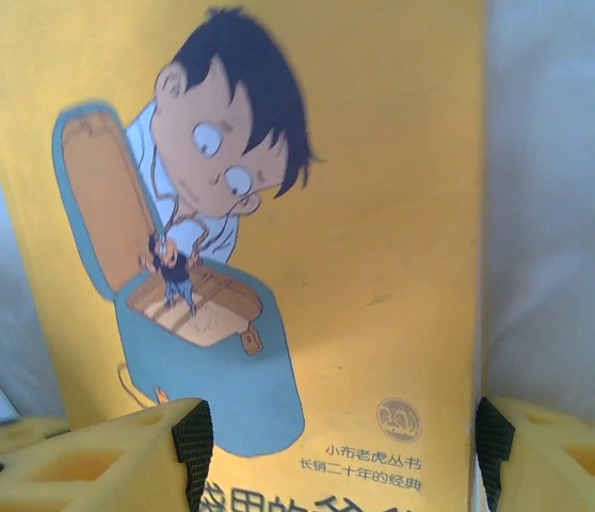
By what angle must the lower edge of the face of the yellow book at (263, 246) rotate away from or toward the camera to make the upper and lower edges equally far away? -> Turn it 14° toward the camera
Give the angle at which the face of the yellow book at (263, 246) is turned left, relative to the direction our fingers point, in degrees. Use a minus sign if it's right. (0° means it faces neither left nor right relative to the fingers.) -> 23
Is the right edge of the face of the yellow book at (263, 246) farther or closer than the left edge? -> Closer
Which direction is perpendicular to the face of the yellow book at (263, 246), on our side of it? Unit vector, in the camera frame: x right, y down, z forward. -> [-0.47, 0.22, -0.86]
